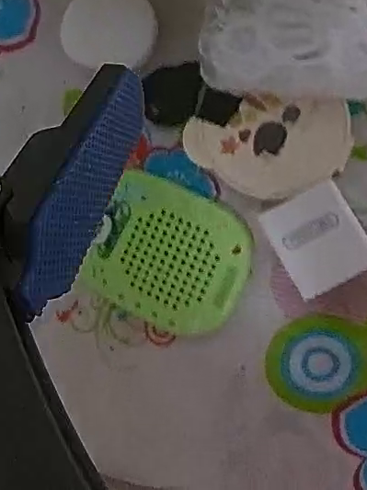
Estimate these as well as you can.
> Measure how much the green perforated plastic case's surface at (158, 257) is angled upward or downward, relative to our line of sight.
6 degrees down.
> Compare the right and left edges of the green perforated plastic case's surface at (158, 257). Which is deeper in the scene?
Left.
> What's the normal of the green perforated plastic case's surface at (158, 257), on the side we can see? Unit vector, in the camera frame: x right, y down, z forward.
[-0.30, 0.07, -0.95]
